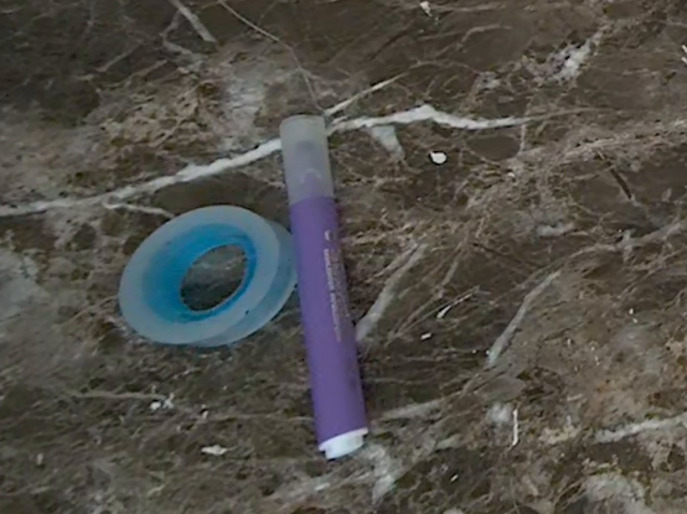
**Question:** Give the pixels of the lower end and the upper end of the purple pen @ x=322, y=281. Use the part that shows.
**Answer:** x=344, y=456 and x=301, y=114

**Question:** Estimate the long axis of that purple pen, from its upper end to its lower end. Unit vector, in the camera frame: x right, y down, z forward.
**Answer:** (0.19, 0.95, -0.27)

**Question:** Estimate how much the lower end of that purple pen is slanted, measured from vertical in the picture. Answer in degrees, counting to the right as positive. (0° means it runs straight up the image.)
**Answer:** 7

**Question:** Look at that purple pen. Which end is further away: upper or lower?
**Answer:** the upper end

